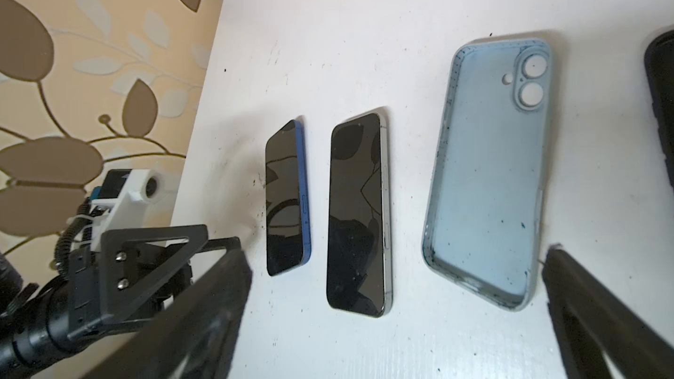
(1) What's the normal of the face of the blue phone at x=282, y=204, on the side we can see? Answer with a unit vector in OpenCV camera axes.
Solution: x=-0.78, y=-0.05, z=-0.63
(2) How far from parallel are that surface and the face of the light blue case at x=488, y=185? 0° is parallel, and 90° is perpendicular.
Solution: 2°
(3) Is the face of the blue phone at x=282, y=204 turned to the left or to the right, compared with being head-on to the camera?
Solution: Left
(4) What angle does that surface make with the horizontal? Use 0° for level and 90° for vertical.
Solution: 2°
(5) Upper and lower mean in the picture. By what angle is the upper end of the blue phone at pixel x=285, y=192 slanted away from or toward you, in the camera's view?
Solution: 14° away
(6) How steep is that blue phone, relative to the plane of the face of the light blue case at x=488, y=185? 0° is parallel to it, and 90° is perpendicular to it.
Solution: 1°
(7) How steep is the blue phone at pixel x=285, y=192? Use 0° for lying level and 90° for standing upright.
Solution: 2°
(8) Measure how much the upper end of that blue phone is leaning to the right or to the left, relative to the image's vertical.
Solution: 1° left
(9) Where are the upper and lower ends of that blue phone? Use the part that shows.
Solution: x=284, y=120 and x=286, y=273
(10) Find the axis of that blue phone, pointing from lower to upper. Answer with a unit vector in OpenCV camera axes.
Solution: x=-0.11, y=-0.97, z=0.23
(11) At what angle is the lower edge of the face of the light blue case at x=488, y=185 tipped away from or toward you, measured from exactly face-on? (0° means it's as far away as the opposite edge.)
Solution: 3° toward
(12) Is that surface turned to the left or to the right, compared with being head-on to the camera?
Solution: Left
